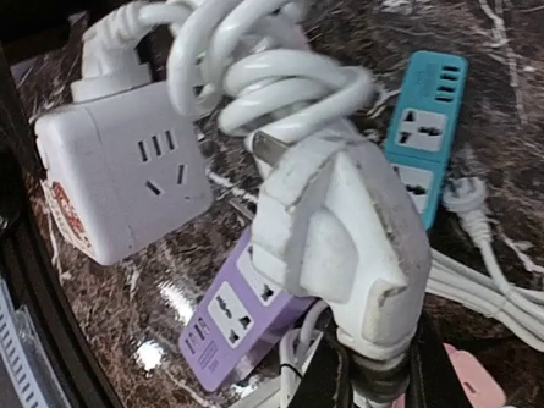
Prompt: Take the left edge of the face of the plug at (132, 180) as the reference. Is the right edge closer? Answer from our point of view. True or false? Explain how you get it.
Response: Normal (right, down, forward): (0.70, 0.15, -0.70)
Result: False

